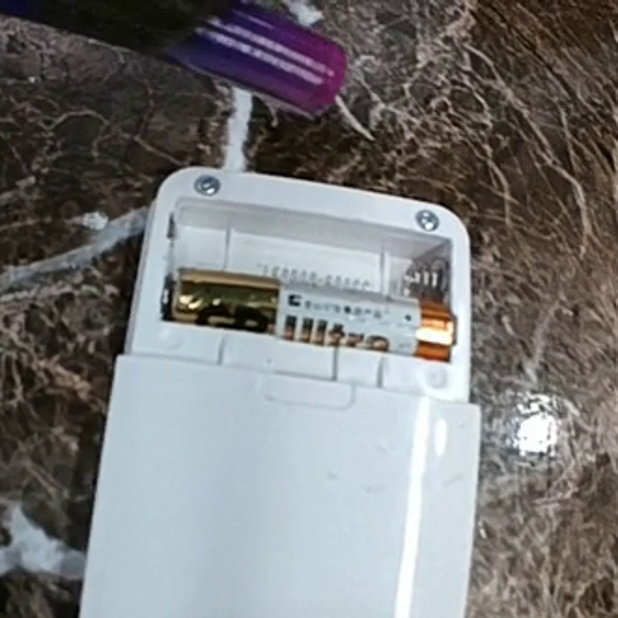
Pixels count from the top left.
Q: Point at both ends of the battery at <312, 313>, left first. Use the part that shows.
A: <167, 295> and <456, 337>
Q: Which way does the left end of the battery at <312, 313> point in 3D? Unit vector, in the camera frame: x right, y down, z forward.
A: x=-0.99, y=-0.14, z=-0.06
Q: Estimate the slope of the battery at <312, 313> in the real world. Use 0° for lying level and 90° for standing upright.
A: 4°
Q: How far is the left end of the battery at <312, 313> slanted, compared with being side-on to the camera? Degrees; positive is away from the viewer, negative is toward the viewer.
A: -4
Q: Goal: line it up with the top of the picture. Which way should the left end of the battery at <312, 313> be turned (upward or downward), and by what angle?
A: Turn it downward by 8°
